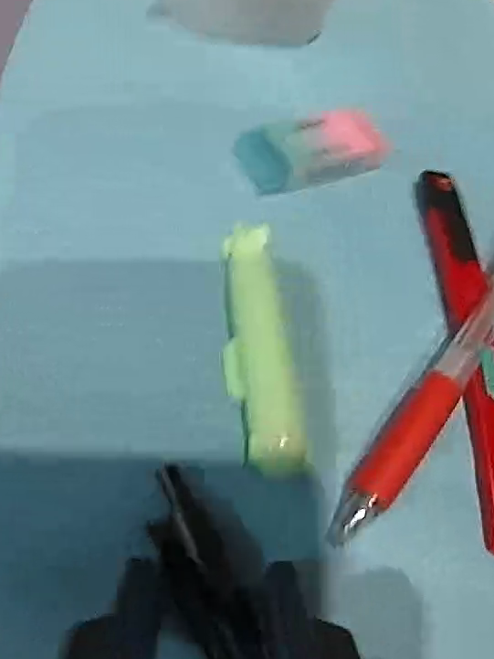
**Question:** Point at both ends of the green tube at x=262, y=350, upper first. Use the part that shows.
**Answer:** x=242, y=225 and x=280, y=475

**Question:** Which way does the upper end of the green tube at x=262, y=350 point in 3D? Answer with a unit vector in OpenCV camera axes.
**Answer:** [-0.13, -0.91, 0.40]

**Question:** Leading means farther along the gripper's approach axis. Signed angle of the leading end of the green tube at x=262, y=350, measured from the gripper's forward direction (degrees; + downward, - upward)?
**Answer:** -61

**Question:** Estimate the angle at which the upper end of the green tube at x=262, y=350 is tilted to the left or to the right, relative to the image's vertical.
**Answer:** 9° to the left

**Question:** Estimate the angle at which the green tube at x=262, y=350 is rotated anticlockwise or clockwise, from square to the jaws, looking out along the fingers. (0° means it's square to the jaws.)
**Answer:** 8° anticlockwise

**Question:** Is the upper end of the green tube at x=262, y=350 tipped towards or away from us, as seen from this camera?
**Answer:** away from us

